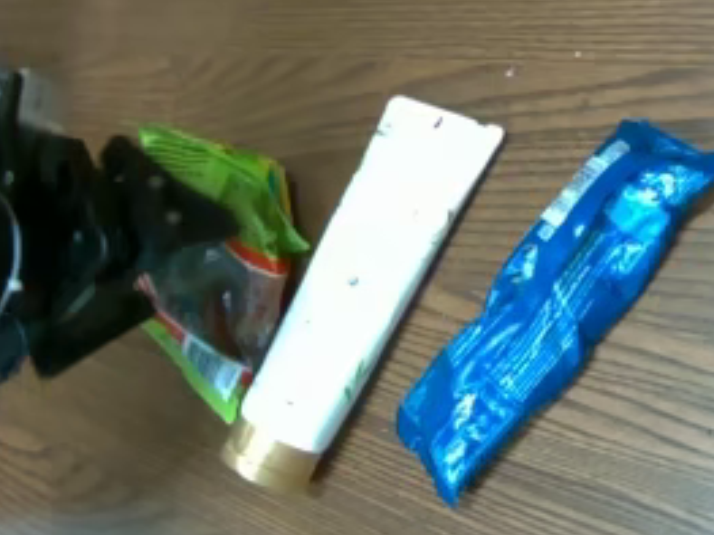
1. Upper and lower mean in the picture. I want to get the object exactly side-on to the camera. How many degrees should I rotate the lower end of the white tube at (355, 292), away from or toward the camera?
Turn it away from the camera by 6 degrees.
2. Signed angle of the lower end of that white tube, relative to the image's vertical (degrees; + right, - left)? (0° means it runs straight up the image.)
-26
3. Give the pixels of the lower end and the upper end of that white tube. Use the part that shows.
(259, 484) and (449, 102)
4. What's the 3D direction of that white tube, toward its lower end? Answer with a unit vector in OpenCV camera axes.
x=-0.44, y=0.89, z=-0.12
